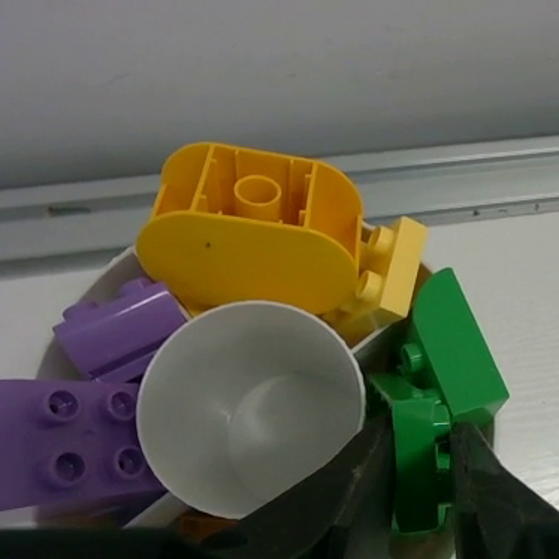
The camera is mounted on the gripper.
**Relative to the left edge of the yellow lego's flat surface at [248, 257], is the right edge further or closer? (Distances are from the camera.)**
closer

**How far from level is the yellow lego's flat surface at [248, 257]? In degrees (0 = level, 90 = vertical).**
68 deg

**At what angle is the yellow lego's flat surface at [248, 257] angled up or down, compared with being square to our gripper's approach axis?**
down by 4 deg

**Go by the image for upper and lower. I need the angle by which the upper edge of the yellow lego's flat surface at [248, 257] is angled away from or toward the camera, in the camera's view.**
toward by 47 deg

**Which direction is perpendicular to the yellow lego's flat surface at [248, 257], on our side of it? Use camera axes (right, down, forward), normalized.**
[-0.23, 0.73, -0.65]

